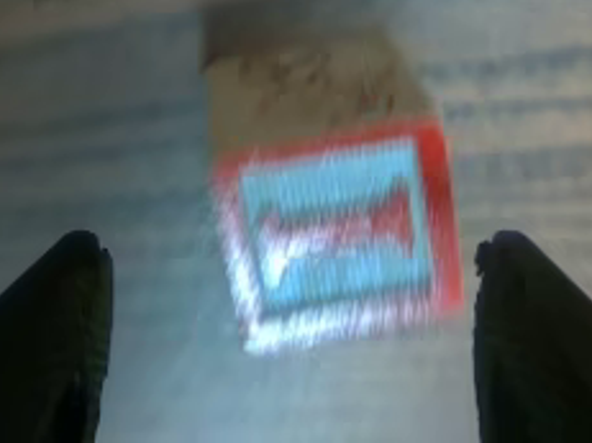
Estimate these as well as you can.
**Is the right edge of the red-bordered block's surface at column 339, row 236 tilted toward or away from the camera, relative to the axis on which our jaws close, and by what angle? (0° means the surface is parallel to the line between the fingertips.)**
6 degrees away

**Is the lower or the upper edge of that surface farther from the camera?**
lower

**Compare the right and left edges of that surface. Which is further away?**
right

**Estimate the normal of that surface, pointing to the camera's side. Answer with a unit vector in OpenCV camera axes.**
x=0.11, y=0.45, z=-0.88

